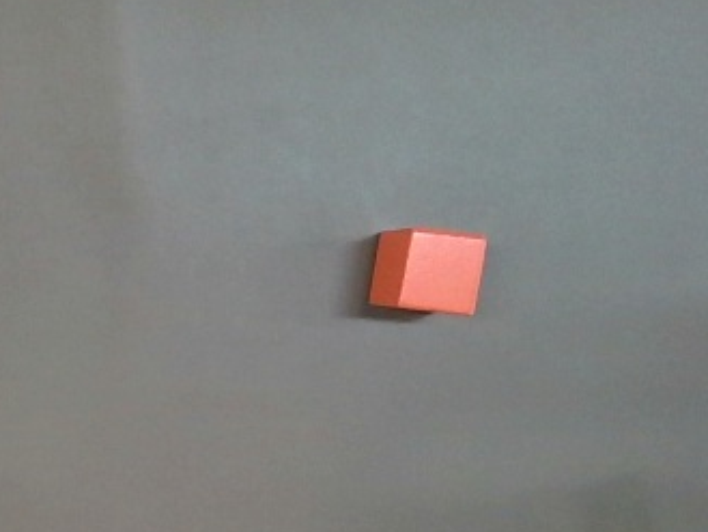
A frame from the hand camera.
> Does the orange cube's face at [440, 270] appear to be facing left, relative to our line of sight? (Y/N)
N
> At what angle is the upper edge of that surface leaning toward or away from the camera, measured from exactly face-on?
0°
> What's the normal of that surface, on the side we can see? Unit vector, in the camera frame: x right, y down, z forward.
(0.37, -0.01, -0.93)
